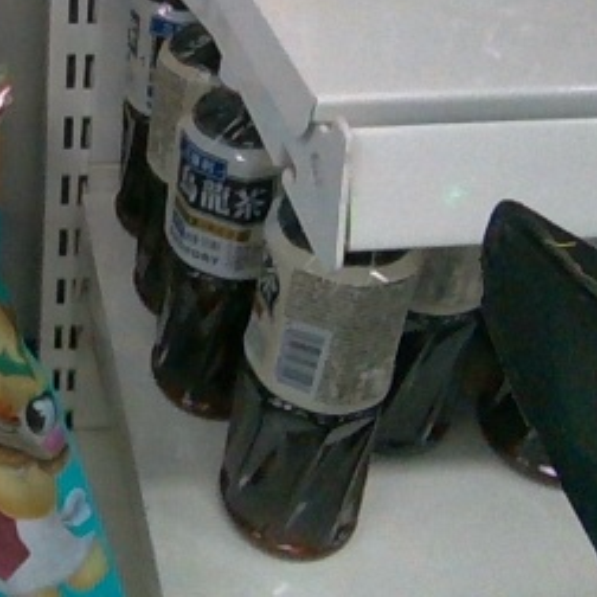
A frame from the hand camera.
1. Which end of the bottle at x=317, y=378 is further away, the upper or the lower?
Lower.
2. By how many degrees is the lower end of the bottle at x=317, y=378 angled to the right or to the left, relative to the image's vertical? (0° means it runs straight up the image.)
12 degrees left.
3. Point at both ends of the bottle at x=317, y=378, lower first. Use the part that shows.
x=280, y=556 and x=351, y=212
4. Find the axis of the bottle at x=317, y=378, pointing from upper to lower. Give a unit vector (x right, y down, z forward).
(-0.16, 0.74, 0.66)
